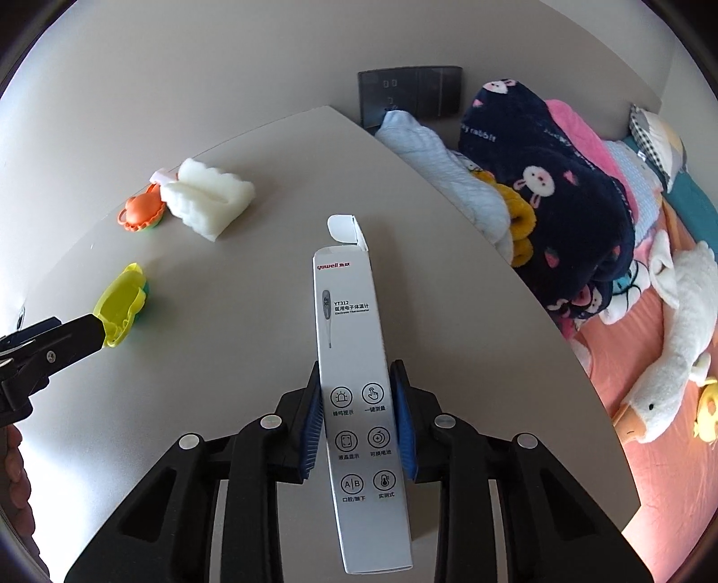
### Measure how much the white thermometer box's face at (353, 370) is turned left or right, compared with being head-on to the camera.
0°.

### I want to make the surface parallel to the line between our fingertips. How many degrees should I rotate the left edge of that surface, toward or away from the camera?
Turn it 1° away from the camera.

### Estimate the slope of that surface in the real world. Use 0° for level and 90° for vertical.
5°.

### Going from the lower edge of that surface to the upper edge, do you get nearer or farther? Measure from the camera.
Farther.

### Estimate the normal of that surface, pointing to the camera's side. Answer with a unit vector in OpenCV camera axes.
(0.02, -0.47, -0.88)

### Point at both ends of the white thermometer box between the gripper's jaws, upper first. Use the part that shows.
(335, 215) and (381, 572)

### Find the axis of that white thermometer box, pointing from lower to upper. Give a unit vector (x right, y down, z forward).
(-0.12, -0.87, 0.47)

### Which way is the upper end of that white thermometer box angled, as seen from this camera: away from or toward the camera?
Away.

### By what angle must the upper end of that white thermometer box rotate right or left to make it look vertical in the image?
Turn it 7° right.

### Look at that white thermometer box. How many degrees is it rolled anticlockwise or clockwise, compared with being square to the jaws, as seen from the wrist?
10° anticlockwise.

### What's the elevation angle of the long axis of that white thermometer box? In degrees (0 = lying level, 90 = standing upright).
1°.

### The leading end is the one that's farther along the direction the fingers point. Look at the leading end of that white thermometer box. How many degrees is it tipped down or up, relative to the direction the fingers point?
49° up.

